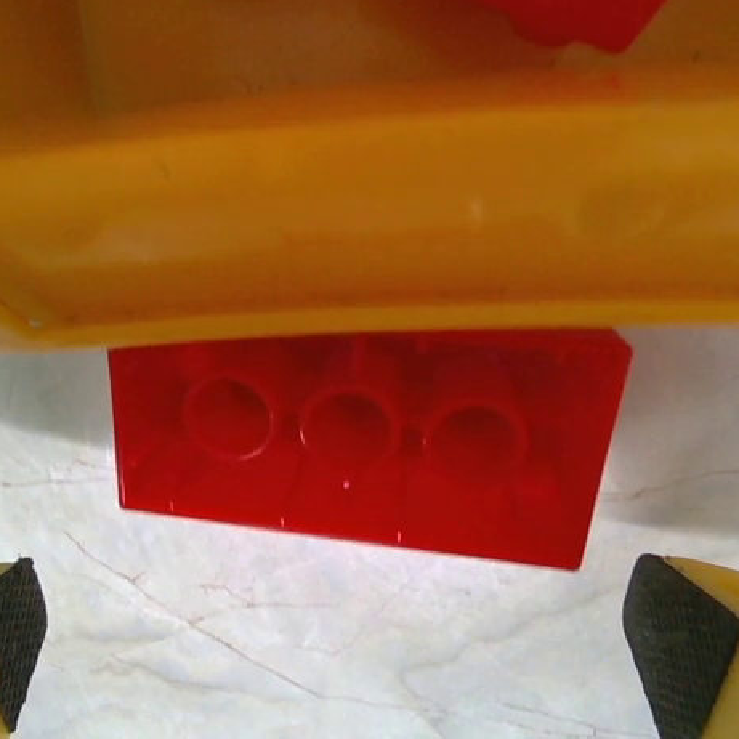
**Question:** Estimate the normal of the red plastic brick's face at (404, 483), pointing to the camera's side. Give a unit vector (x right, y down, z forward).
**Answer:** [-0.05, 0.16, -0.99]

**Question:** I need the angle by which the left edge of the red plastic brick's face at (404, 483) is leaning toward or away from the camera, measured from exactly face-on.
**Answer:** 0 degrees.

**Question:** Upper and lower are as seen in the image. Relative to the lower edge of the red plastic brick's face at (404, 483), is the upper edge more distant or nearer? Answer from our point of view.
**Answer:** Nearer.

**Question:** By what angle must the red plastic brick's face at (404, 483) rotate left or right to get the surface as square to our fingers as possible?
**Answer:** Turn it right by 7 degrees.

